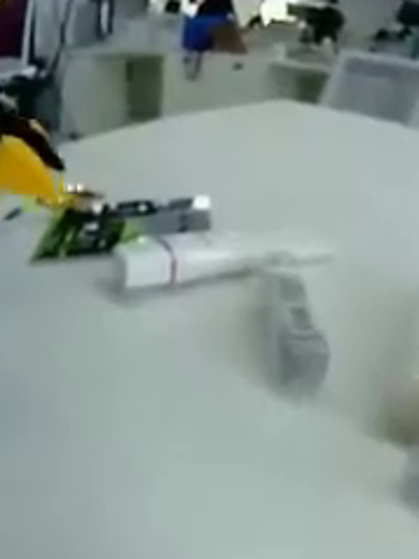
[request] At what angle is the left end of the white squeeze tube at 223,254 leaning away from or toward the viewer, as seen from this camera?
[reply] Toward the viewer by 32°.
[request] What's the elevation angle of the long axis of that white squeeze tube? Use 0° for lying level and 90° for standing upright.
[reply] 7°.
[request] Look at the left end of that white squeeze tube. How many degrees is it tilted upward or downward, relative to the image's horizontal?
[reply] Downward by 5°.
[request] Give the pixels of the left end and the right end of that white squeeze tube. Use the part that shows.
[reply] 116,267 and 330,246
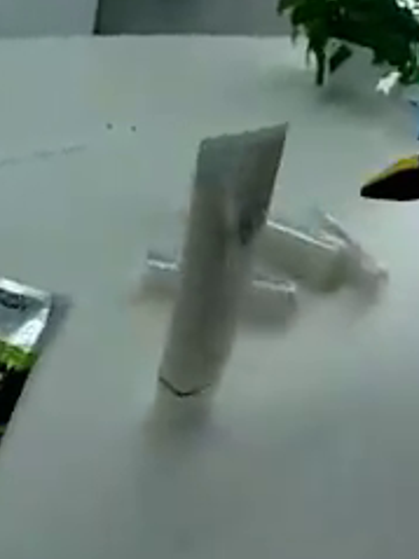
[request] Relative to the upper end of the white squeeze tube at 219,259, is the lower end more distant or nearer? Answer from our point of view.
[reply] More distant.
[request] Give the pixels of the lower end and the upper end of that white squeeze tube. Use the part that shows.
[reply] 189,401 and 246,116
